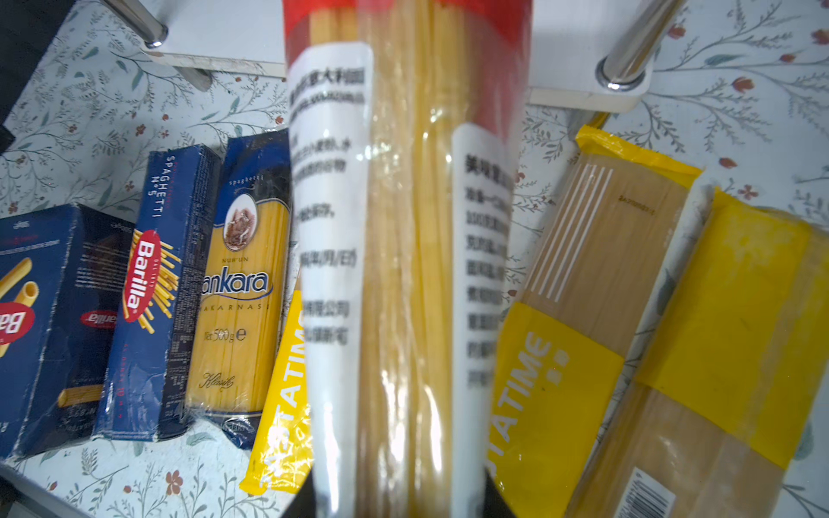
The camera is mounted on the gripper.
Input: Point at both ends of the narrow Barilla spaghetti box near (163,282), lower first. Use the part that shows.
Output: (138,444) and (184,140)
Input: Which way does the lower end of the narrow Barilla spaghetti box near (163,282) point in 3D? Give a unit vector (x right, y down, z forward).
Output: x=0.10, y=0.96, z=-0.27
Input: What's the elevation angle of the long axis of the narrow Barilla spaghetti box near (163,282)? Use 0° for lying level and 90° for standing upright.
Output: 2 deg
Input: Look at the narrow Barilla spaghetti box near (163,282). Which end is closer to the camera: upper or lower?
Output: lower
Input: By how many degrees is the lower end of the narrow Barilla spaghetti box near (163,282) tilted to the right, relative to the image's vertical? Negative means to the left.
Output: -9
